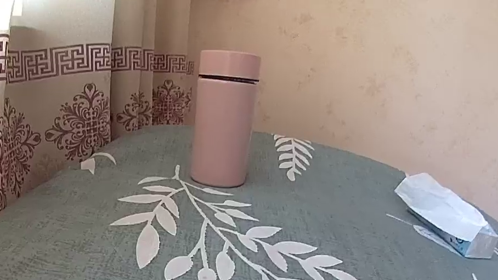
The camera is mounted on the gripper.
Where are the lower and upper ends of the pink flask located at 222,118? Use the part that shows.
217,187 and 227,50
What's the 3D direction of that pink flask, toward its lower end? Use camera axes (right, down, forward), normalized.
[-0.12, 0.97, 0.20]
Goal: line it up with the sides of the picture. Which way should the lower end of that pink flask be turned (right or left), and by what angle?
turn it 4° right
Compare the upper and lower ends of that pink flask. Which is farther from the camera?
the lower end
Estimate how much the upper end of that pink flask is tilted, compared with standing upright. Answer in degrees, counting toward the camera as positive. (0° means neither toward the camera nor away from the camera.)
0
